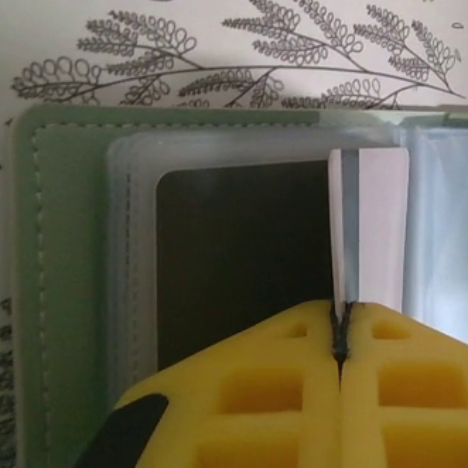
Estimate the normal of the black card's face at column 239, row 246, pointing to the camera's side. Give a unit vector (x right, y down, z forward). [0.44, 0.13, -0.89]
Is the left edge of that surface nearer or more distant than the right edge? Nearer
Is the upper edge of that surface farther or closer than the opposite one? Closer
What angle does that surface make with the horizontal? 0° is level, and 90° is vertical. 5 deg
